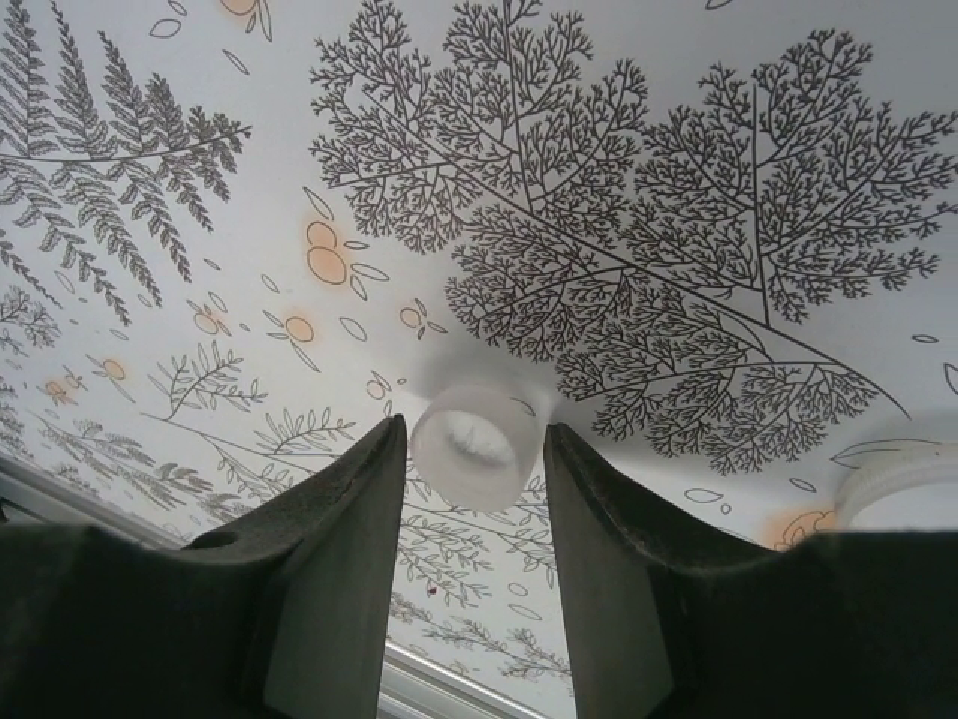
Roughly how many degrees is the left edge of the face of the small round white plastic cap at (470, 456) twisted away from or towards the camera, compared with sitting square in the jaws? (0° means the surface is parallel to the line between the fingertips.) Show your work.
Normal (right, down, forward): [-0.25, 0.31, -0.92]
Line between the fingertips: [1.00, 0.00, -0.01]
Result: 14° away from the camera
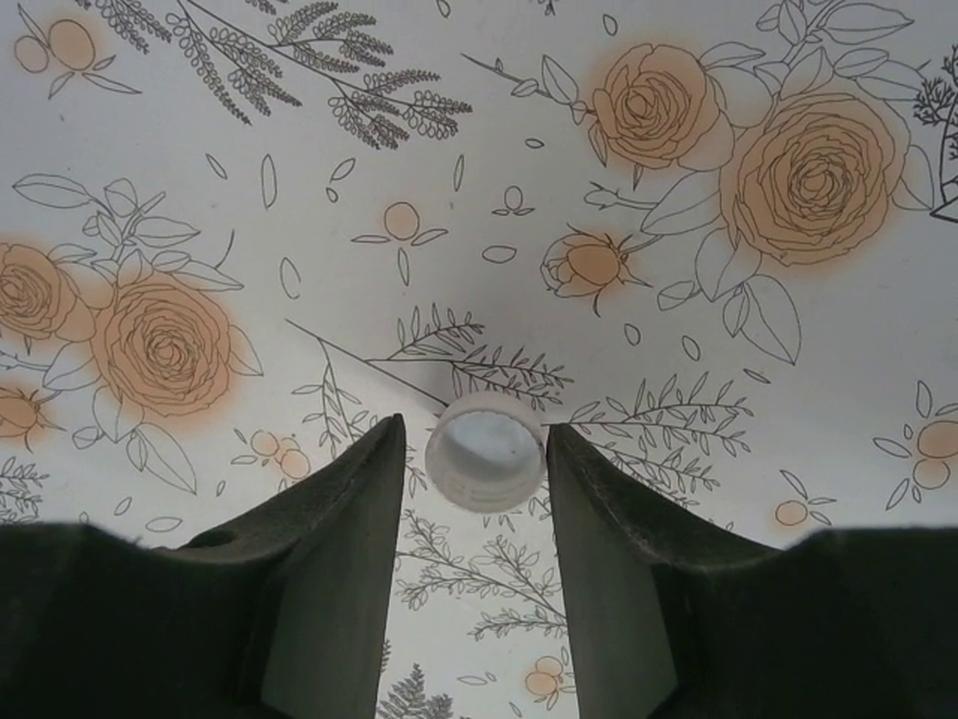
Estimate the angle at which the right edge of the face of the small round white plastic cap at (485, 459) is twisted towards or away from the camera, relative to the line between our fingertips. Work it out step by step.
Normal (right, down, forward): [0.01, 0.25, -0.97]
Line between the fingertips: [1.00, 0.00, -0.01]
Result: 1° away from the camera
